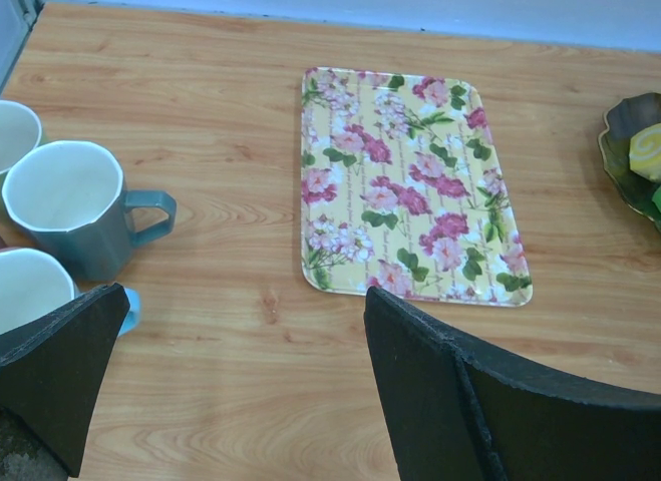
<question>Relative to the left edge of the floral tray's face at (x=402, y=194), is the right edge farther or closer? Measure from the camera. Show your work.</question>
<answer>Normal (right, down, forward): [0.22, -0.49, -0.84]
Result: Farther.</answer>
